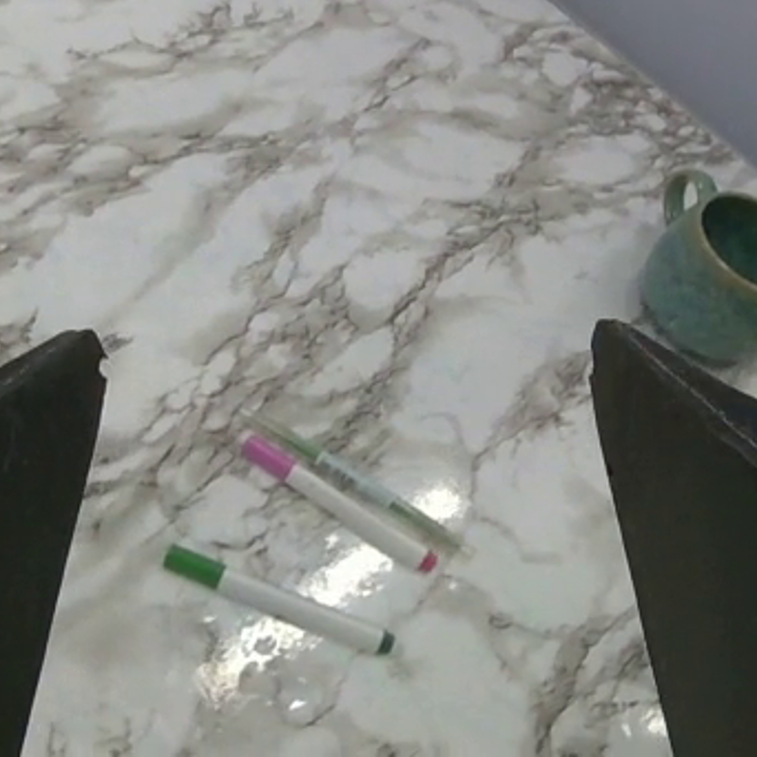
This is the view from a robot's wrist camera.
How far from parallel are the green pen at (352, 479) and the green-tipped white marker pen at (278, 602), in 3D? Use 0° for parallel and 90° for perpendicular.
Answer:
10 deg
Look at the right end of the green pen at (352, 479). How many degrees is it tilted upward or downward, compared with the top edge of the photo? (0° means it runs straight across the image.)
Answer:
Down by 32 deg
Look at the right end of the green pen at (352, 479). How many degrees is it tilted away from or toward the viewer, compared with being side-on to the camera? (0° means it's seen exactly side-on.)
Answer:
Toward by 1 deg
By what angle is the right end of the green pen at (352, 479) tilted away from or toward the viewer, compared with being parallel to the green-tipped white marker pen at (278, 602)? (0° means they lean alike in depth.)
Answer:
Toward by 4 deg
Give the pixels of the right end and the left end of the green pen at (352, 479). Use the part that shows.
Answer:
(461, 546) and (246, 415)
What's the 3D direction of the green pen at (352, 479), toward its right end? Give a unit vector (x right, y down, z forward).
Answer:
[0.86, 0.51, -0.05]
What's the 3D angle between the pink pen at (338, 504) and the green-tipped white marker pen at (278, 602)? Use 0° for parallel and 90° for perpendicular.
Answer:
12 deg
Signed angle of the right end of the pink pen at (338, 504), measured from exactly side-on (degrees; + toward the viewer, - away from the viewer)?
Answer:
2
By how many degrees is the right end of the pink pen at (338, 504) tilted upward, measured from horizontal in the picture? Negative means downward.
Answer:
-34
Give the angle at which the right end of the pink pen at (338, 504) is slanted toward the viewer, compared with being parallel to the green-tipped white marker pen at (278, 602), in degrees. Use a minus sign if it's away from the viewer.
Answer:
4
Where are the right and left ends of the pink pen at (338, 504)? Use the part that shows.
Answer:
(434, 569) and (244, 441)
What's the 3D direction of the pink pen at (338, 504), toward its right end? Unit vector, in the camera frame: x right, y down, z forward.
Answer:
[0.84, 0.54, -0.06]
